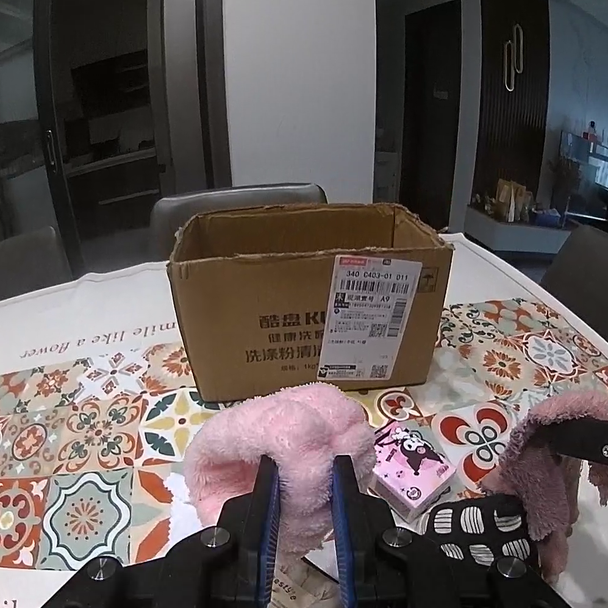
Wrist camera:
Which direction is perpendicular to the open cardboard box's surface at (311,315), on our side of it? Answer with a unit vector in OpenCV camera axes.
(0.11, 0.50, -0.86)

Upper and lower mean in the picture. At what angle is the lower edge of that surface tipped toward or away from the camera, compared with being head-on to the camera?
32 degrees away

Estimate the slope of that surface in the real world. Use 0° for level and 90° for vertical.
89 degrees

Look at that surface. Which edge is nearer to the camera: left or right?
left

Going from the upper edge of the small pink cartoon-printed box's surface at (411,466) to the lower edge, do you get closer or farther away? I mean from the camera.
closer

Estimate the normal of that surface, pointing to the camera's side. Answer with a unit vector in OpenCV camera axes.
(-0.04, -0.85, -0.52)

